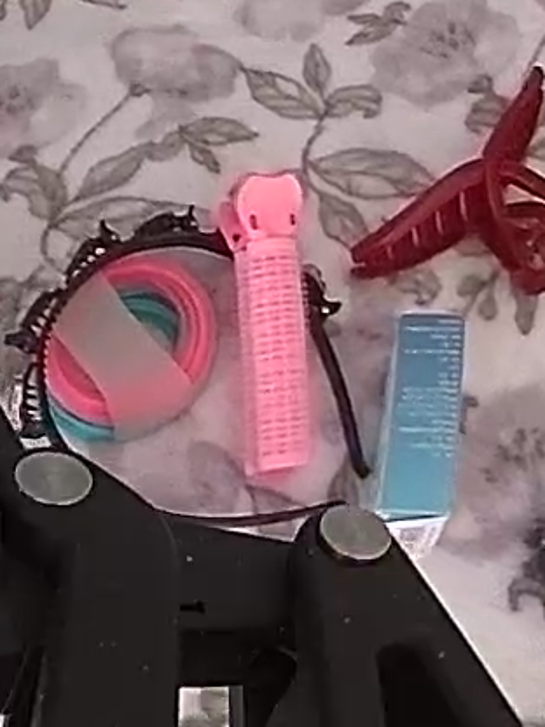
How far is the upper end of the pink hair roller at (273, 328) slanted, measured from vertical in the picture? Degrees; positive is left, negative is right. 5
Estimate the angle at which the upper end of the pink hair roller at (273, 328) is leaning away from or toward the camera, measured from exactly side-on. 11° away from the camera
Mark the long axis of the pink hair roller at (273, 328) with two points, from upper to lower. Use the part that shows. (254, 173) and (282, 483)
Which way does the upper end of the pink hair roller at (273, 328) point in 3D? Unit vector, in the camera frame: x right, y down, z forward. x=-0.13, y=-0.98, z=0.16
